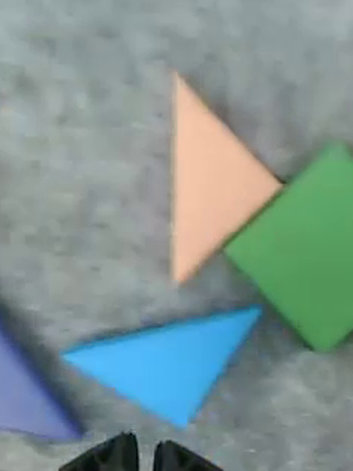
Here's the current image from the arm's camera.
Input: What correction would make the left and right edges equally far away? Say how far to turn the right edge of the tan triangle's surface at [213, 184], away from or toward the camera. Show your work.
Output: Normal (right, down, forward): [-0.08, 0.03, -1.00]
Result: turn it 2° away from the camera
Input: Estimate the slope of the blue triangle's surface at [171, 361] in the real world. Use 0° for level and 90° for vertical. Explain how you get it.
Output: Normal (right, down, forward): [0.05, 0.00, -1.00]
Up: [0.00, 0.00, -1.00]
Result: 3°
